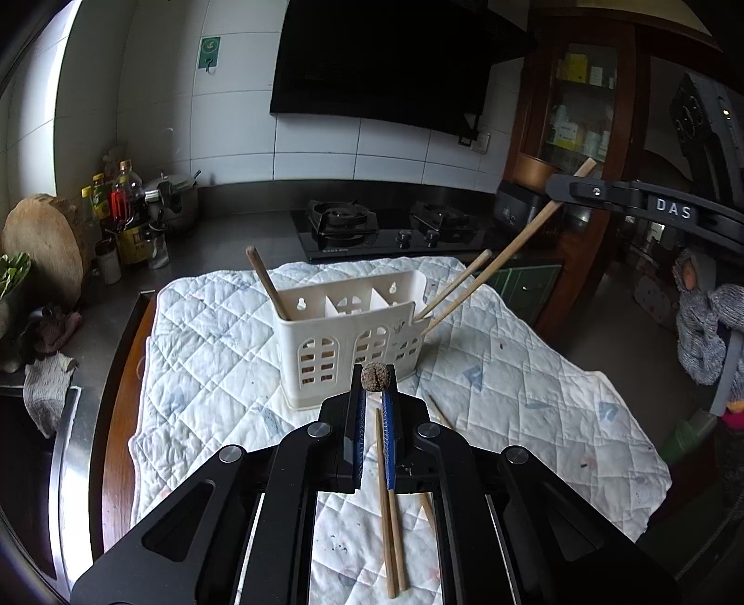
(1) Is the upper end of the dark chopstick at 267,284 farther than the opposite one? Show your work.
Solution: Ends: upper 248,246; lower 288,321
Axis, lower to upper (right, down, forward): (-0.01, -0.52, -0.86)
Result: Nope
